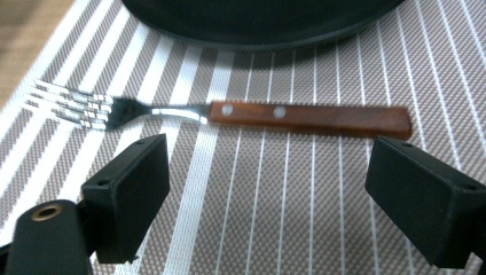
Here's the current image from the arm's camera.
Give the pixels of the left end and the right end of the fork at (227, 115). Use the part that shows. (24, 108) and (412, 121)
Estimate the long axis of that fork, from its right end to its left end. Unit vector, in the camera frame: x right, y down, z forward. (-0.97, -0.06, 0.25)
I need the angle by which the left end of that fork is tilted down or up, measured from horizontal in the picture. Up by 2°
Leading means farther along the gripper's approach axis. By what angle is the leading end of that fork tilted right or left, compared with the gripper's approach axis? Left by 75°
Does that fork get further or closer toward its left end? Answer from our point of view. Further
